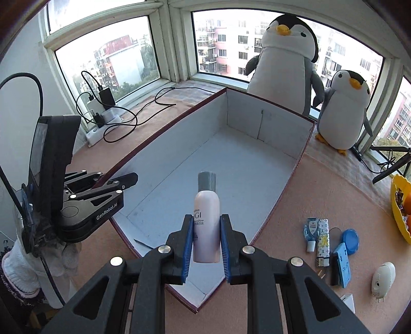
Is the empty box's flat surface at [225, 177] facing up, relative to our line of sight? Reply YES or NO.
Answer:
YES
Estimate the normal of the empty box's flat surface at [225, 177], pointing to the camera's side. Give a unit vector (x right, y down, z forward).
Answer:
[-0.07, -0.62, -0.79]
